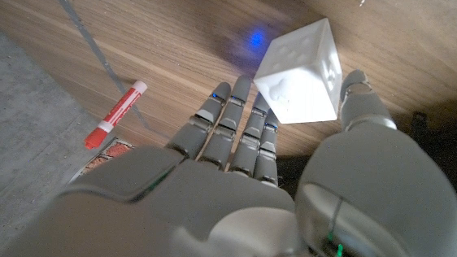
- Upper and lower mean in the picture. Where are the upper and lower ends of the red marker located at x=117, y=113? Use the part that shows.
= x=143, y=82 and x=86, y=148
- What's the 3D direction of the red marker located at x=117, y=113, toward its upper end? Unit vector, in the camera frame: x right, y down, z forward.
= [0.39, -0.80, 0.46]
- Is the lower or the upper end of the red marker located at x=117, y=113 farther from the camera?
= the upper end
